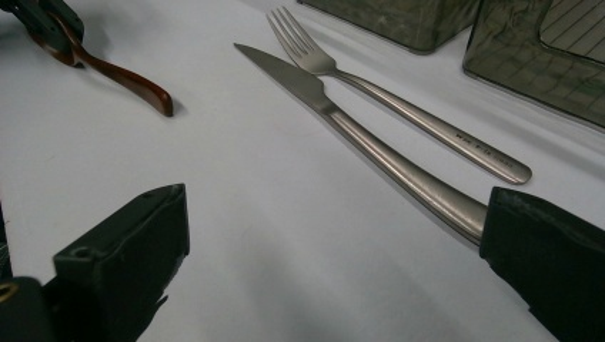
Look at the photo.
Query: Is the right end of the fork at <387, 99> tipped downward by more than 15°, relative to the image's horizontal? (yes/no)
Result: yes
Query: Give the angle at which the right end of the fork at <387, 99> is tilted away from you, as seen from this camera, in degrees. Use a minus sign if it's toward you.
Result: -35
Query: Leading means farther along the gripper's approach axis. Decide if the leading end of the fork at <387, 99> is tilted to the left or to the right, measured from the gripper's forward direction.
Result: to the left
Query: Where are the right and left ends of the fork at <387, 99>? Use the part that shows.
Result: <526, 180> and <262, 26>
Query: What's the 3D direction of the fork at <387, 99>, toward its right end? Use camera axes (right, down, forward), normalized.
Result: (0.61, 0.57, -0.54)
